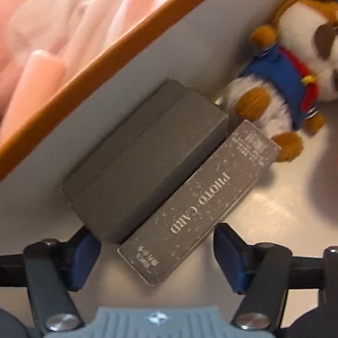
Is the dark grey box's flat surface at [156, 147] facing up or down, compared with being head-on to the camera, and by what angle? 20 deg up
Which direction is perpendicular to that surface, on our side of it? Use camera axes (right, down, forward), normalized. x=-0.05, y=-0.27, z=-0.96
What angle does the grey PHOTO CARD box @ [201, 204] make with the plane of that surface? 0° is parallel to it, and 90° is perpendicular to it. 1 deg
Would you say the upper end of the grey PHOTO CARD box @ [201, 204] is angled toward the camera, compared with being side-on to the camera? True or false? False
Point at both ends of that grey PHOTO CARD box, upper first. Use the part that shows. [263, 132] and [137, 272]
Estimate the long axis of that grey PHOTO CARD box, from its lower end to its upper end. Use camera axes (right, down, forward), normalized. x=0.68, y=-0.72, z=0.16
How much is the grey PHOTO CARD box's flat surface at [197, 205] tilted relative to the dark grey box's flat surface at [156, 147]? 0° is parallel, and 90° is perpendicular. 10 deg
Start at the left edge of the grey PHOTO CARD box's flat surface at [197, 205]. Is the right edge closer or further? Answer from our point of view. Further
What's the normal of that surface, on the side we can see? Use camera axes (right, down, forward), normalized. x=0.08, y=-0.14, z=-0.99
